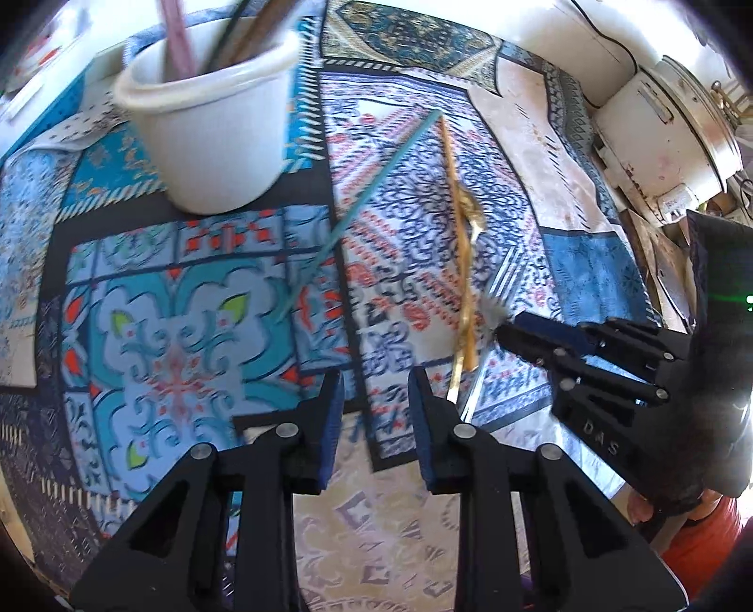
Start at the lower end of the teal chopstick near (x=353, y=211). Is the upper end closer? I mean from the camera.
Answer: No.
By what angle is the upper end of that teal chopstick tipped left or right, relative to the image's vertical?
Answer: 37 degrees right.
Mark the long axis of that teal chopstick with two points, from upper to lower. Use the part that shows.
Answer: (x=438, y=109) and (x=276, y=321)
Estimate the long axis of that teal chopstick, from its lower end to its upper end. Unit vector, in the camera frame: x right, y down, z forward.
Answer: (0.47, -0.82, 0.34)
